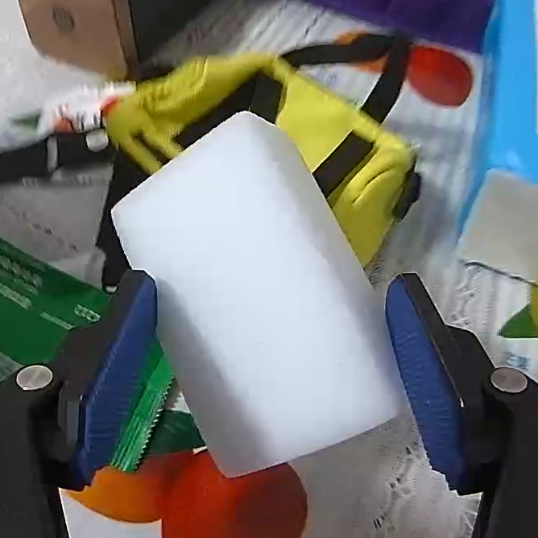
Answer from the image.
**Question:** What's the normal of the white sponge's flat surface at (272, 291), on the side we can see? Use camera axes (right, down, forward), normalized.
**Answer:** (-0.31, -0.14, -0.94)

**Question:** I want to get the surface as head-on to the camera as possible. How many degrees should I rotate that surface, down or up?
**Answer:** turn it down by 6 deg

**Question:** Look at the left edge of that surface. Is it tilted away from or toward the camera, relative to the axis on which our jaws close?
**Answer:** away

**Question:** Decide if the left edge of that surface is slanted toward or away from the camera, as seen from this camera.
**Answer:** away

